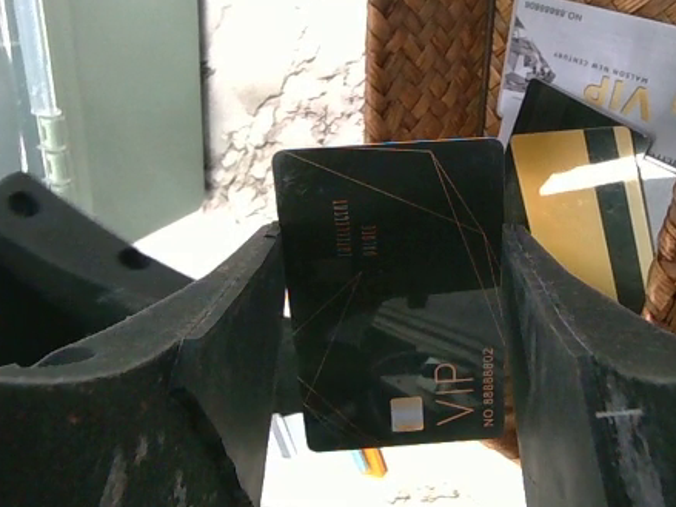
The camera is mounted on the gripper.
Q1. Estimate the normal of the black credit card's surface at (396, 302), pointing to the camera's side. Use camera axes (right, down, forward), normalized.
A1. (-0.08, 0.39, -0.92)

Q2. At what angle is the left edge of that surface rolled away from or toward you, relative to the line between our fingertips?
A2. 4 degrees toward me

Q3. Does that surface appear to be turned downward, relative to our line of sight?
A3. yes

